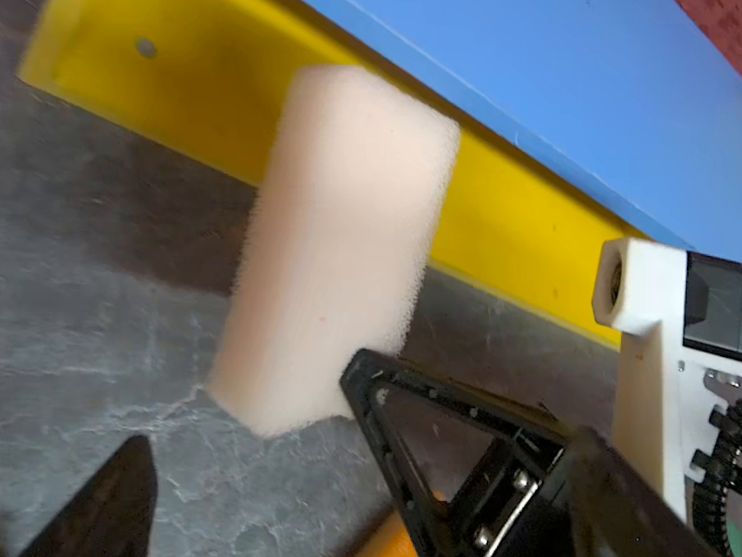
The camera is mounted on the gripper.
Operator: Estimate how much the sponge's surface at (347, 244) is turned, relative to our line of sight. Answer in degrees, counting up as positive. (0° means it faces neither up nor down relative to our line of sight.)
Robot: -16
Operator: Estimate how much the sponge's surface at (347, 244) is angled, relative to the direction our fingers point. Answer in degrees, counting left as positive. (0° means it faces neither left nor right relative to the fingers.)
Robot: -38
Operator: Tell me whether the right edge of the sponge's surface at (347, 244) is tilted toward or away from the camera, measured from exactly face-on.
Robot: away
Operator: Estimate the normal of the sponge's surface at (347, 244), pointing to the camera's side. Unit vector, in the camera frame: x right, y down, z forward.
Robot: (0.61, 0.27, -0.75)
